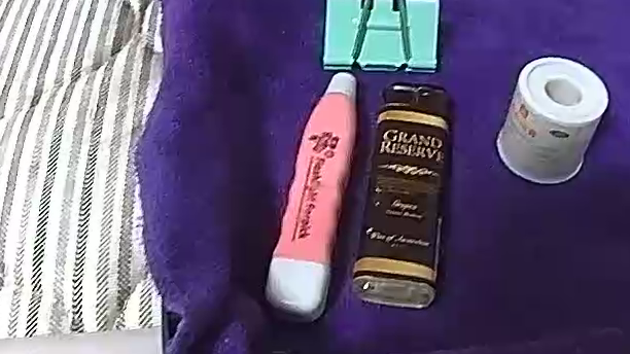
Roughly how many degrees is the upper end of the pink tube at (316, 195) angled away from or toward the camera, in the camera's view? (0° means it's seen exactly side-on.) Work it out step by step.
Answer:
Ends: upper (345, 72); lower (292, 318)
Axis, lower to upper (right, down, forward): (0.18, -0.78, 0.59)
Result: Away from the camera by 37°.
